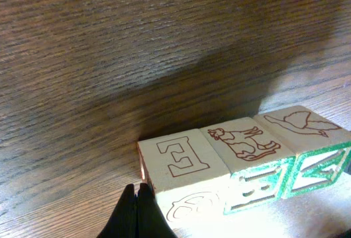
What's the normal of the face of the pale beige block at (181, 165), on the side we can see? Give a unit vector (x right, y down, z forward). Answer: x=-0.01, y=-0.82, z=-0.57
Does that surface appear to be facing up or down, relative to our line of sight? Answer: up
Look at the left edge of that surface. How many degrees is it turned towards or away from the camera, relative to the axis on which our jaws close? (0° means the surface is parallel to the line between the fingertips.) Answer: away by 6°
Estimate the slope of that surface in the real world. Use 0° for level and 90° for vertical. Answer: 87°
